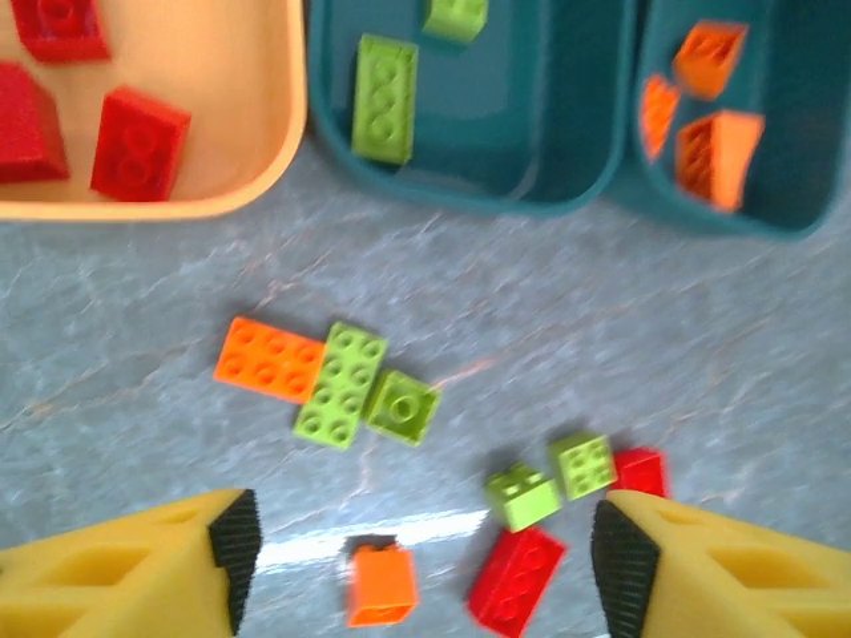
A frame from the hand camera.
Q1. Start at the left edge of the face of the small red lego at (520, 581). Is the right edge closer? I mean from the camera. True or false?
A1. false

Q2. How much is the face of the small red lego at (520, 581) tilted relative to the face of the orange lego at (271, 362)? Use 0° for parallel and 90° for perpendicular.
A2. 5 degrees

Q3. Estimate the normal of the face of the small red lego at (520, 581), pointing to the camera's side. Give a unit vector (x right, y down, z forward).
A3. [0.27, -0.04, -0.96]

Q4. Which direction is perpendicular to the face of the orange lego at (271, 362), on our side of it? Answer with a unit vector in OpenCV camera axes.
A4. [0.35, -0.01, -0.94]

